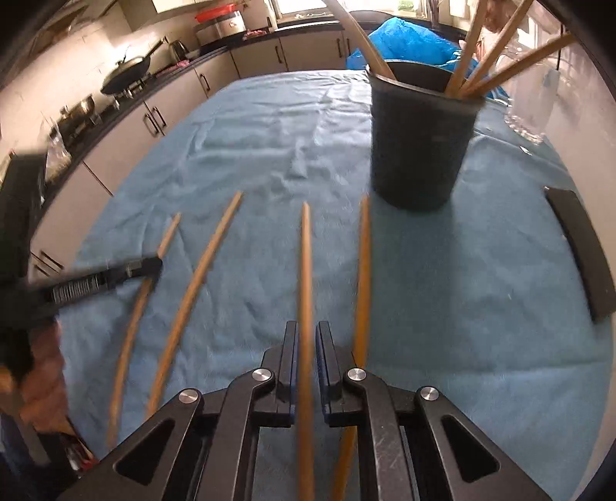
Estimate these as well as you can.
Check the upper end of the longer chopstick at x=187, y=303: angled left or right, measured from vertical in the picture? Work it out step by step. Ends: upper x=241, y=192; lower x=150, y=419
Result: Right
